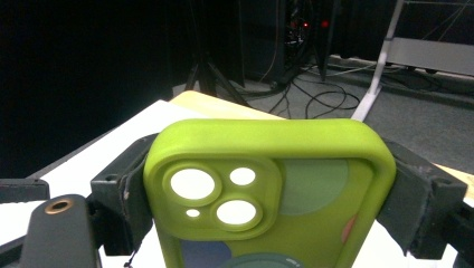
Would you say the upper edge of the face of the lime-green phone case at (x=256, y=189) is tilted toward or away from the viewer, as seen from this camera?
toward
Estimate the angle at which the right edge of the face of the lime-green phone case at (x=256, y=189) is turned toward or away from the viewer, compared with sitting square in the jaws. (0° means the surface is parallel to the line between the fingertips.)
away by 2°
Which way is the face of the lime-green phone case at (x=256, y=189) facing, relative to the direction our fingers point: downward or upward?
down
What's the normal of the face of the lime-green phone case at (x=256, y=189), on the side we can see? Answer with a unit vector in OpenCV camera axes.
(0.04, 0.47, -0.88)
